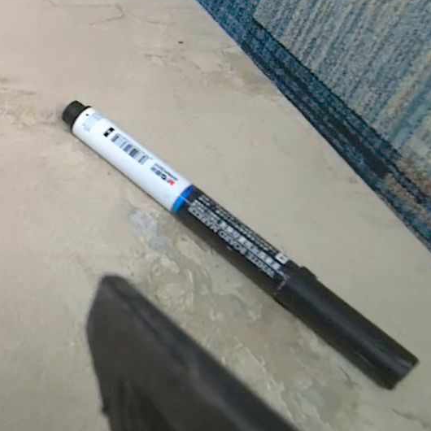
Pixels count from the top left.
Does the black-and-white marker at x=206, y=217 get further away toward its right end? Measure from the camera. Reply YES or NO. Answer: NO
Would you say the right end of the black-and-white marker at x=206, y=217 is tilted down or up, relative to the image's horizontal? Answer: down
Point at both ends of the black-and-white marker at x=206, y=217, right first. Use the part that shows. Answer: x=407, y=376 and x=66, y=106
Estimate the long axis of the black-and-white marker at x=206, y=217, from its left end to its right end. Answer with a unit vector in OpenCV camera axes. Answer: (0.77, 0.62, -0.15)
